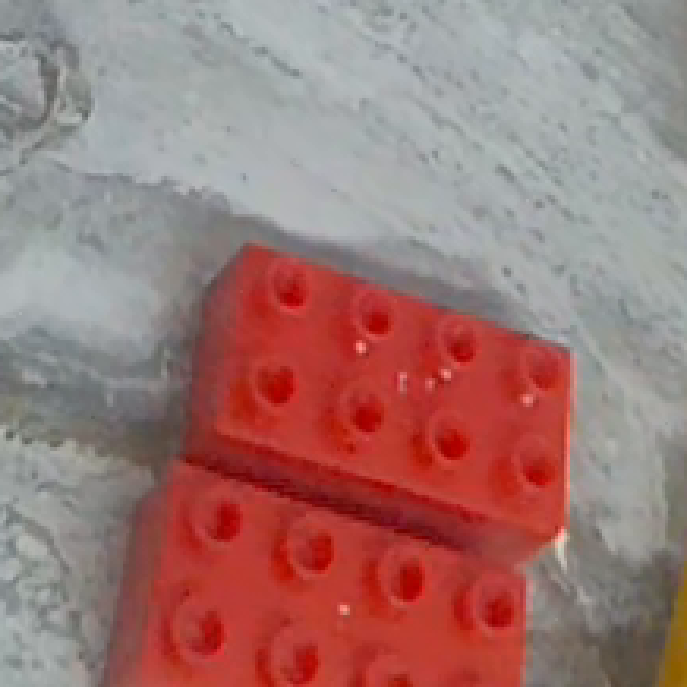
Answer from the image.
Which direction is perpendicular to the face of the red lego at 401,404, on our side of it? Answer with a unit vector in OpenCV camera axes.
[0.38, -0.33, -0.87]
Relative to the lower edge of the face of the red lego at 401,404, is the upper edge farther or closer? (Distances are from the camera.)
farther
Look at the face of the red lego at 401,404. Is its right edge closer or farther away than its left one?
farther away
